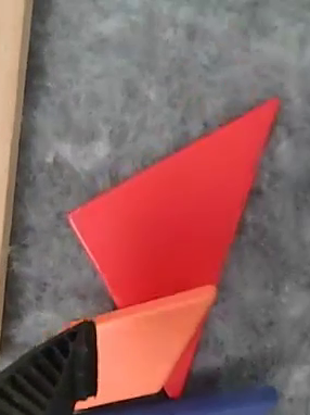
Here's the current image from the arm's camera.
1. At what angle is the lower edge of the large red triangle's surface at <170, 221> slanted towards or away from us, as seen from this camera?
Away by 4°
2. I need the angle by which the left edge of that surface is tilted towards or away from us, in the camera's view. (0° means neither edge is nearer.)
Towards by 4°
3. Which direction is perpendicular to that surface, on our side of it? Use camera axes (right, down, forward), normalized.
[0.04, 0.04, -1.00]
